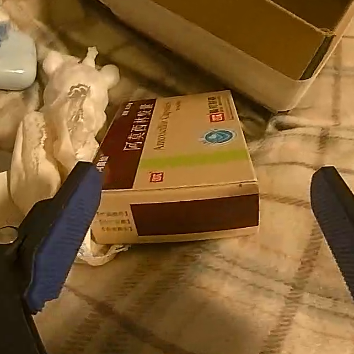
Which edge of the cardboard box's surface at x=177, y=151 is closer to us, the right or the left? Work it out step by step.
Normal (right, down, forward): x=-0.12, y=-0.81, z=-0.57
Result: right
